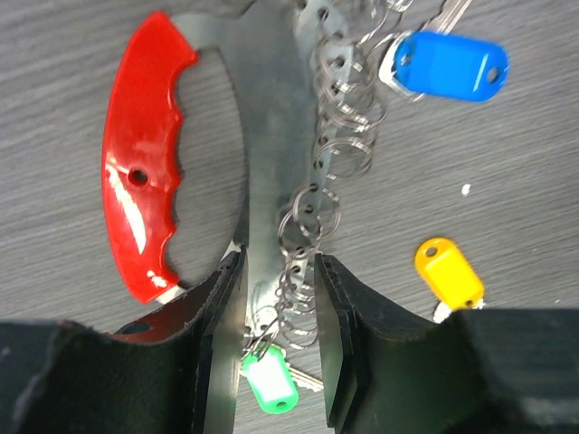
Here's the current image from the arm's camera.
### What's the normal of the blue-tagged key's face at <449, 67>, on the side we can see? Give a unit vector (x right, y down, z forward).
x=0.13, y=0.39, z=-0.91

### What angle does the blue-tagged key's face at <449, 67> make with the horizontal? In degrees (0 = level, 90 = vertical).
1°

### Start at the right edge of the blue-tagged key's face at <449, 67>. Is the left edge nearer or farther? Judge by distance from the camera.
Nearer

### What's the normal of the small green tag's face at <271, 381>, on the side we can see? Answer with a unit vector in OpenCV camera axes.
x=0.18, y=0.35, z=-0.92

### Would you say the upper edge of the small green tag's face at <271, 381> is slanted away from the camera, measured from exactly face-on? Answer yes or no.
No

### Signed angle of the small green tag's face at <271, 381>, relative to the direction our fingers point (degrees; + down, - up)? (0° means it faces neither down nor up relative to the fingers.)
-29

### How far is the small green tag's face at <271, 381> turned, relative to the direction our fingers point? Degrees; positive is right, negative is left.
11

